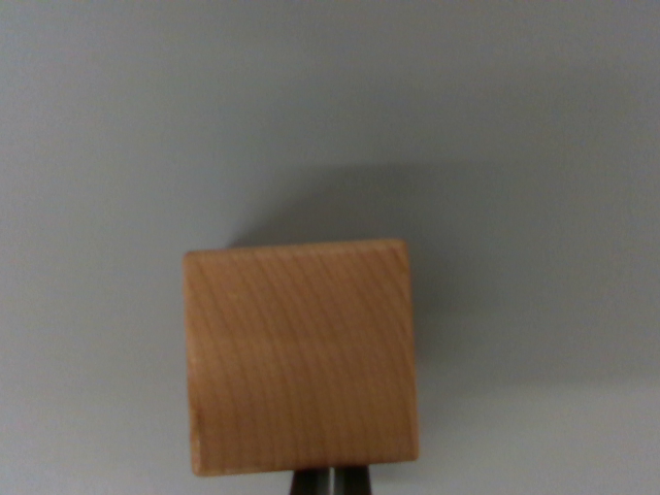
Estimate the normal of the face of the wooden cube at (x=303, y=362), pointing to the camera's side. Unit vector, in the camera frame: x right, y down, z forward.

(0.00, -0.01, -1.00)

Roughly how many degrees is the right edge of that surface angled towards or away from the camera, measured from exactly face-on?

2 degrees towards the camera.

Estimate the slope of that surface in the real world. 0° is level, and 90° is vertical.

1 degree.

